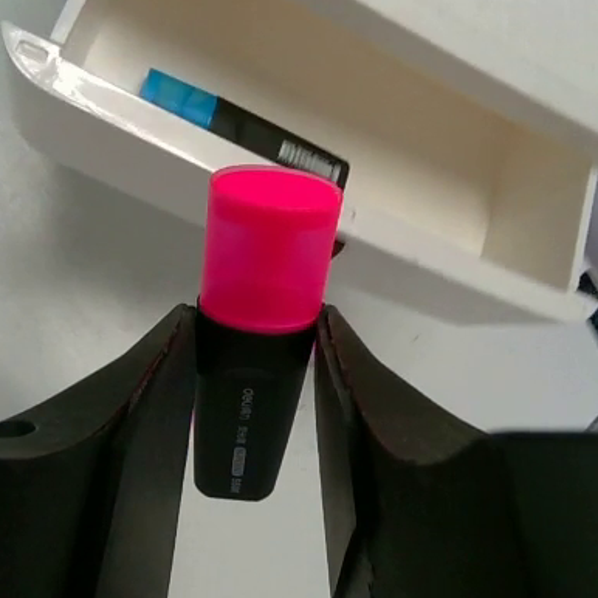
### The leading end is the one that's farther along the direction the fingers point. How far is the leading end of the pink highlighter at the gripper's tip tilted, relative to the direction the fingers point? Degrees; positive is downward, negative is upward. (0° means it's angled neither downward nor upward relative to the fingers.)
-70

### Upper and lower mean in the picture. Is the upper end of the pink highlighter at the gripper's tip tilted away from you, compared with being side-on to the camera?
no

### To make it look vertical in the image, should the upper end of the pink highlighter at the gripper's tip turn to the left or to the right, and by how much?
turn it left by 8°

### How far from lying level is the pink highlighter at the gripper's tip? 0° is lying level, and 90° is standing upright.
40°

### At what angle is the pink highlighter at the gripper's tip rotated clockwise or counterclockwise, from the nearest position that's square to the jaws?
CW by 7°

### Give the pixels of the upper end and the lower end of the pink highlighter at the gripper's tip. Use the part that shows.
(x=277, y=167) and (x=233, y=499)

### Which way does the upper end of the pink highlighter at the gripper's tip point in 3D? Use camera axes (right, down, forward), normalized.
[0.14, -0.81, -0.57]

